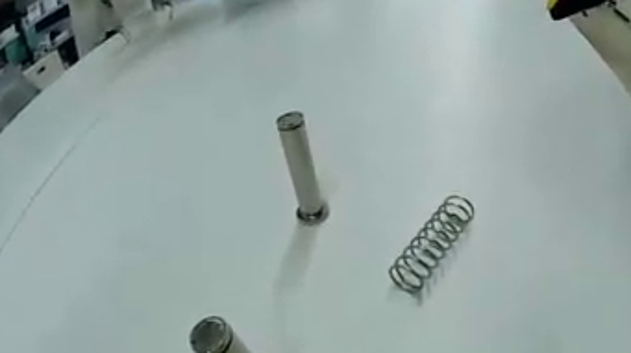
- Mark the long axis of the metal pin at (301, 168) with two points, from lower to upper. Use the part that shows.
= (316, 224) and (288, 112)
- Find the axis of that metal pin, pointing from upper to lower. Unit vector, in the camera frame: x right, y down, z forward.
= (0.19, 0.76, 0.62)
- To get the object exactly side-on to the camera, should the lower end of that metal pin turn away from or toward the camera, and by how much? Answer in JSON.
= {"turn": "toward", "degrees": 37}
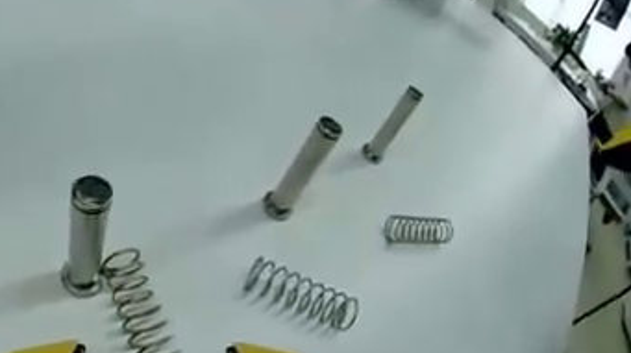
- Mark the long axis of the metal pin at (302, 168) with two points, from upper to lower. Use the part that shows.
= (333, 119) and (270, 216)
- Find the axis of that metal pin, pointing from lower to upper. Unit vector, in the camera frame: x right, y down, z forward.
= (0.46, -0.63, -0.62)
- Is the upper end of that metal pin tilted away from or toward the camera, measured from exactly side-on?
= Toward.
